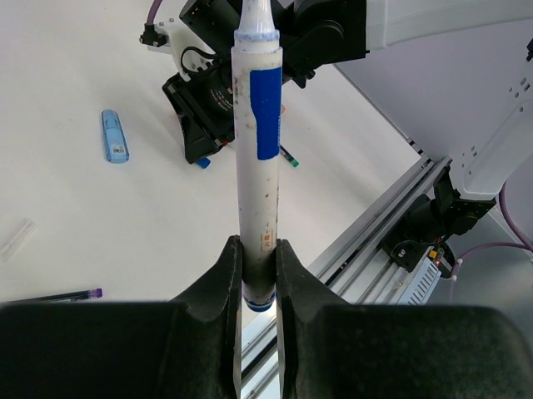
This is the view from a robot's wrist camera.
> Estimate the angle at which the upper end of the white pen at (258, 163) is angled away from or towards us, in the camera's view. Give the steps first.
Ends: upper (257, 0); lower (259, 311)
Axis, lower to upper (right, down, forward): x=0.01, y=-0.84, z=-0.55
Result: Towards us by 33 deg
